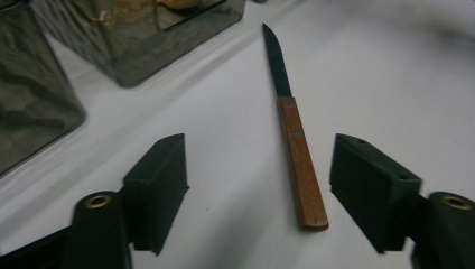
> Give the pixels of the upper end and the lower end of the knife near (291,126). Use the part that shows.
(267,22) and (315,231)
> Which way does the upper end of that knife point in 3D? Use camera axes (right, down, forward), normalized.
[-0.04, -0.79, 0.61]
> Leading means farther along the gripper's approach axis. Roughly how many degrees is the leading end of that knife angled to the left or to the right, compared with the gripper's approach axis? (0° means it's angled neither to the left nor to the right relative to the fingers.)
To the left by 3 degrees
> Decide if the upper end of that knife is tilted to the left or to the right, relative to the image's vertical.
To the left
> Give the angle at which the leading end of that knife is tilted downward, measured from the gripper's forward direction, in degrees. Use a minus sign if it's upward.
-35
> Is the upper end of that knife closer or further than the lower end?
Further
